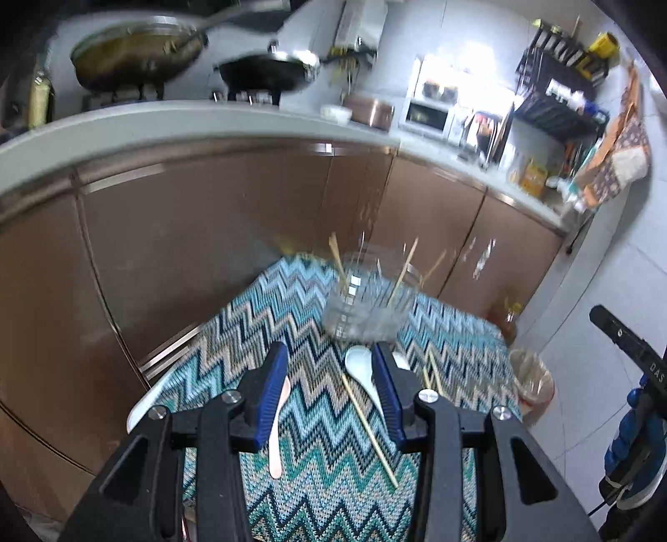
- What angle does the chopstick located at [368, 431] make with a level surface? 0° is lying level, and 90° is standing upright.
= 1°.
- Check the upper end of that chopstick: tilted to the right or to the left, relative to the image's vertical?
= To the left.
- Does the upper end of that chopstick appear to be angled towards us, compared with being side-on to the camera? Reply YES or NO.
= NO
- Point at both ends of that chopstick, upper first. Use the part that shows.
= [340, 372] and [397, 487]
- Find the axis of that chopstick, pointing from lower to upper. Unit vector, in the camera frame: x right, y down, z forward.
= x=-0.35, y=-0.56, z=0.75
